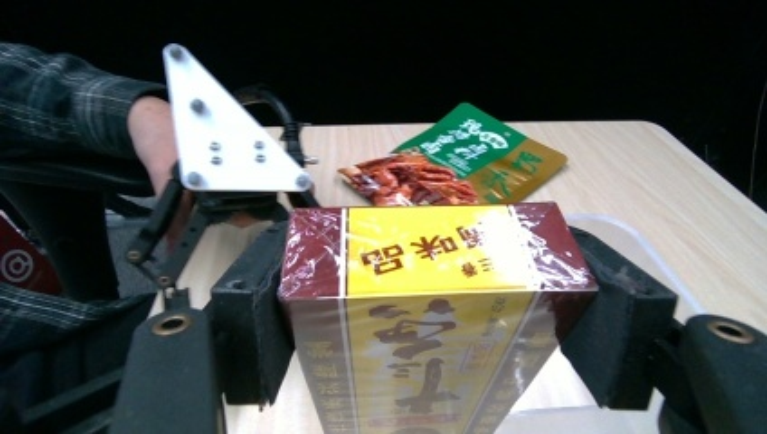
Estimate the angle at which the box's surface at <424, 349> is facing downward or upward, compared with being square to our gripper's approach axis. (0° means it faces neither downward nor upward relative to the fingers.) 26° downward
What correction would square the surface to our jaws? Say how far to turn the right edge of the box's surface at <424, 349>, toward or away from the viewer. turn it 3° toward the viewer
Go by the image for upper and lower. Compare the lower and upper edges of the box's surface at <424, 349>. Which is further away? the lower edge
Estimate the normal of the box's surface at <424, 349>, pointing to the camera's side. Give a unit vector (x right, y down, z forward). [0.05, 0.69, -0.72]
